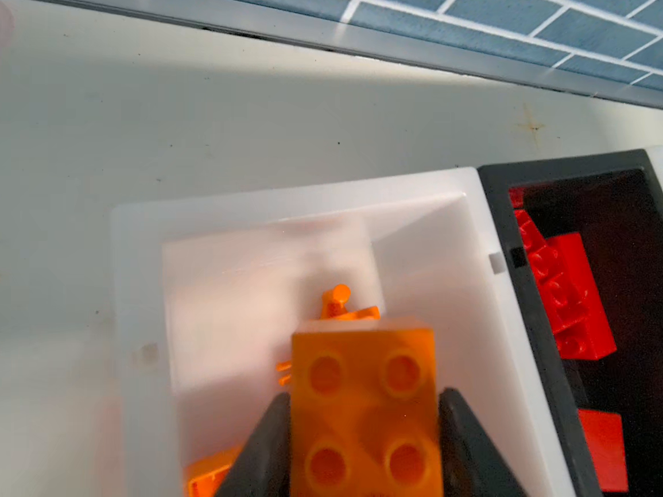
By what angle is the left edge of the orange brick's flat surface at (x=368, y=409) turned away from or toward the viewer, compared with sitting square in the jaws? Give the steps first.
Normal (right, down, forward): x=-0.07, y=-0.01, z=-1.00
Line between the fingertips: x=1.00, y=0.00, z=-0.09
Result: toward by 1 degree
